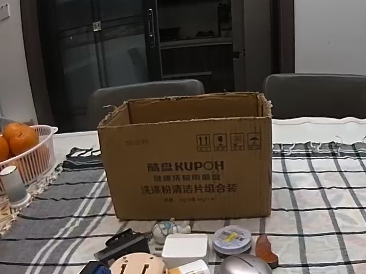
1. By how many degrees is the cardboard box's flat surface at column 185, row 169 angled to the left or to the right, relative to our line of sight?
10° to the left
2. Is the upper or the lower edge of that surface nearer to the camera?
the upper edge
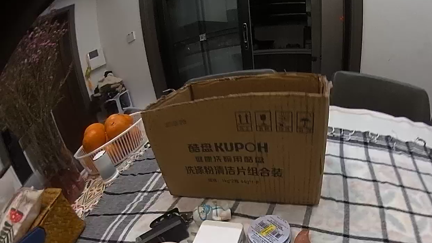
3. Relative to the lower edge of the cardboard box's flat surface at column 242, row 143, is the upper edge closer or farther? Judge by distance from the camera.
closer
